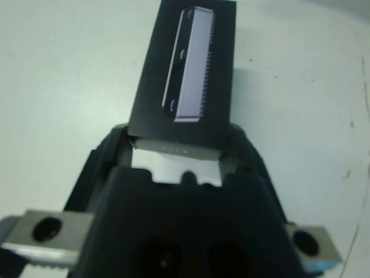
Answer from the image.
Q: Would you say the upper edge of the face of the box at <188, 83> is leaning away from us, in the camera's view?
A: Yes
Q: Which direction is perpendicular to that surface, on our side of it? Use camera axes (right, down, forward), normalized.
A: x=0.03, y=-0.24, z=-0.97
